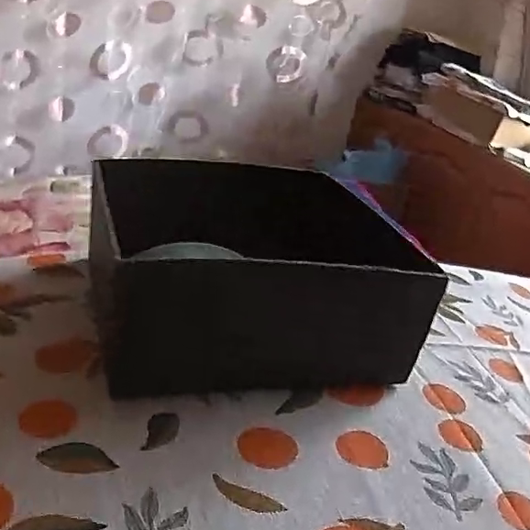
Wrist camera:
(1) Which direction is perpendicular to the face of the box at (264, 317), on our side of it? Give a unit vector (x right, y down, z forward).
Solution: [0.29, 0.46, -0.84]
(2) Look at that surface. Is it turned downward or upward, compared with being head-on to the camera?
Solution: Downward
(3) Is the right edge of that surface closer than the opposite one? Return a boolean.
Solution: False
